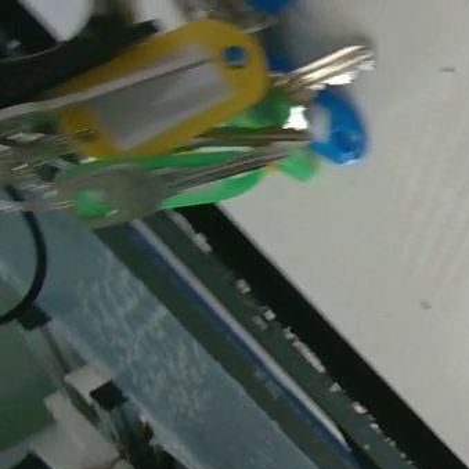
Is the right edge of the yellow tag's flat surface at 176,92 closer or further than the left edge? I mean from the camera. closer
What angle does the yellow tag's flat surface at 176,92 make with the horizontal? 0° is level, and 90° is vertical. 58°
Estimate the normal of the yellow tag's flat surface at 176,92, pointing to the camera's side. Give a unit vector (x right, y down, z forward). (-0.18, 0.10, -0.98)
